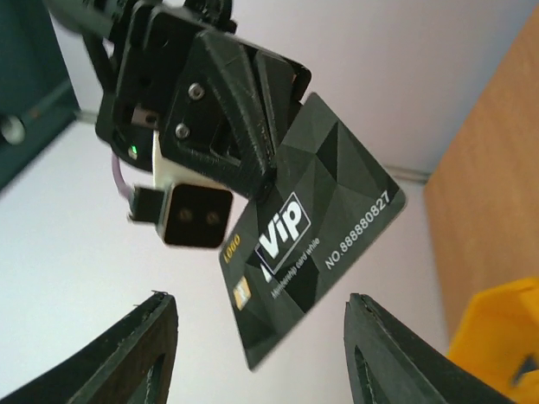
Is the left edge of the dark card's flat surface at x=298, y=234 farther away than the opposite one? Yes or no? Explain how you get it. Normal (right, down, forward): (-0.78, -0.10, -0.61)
Result: Yes.
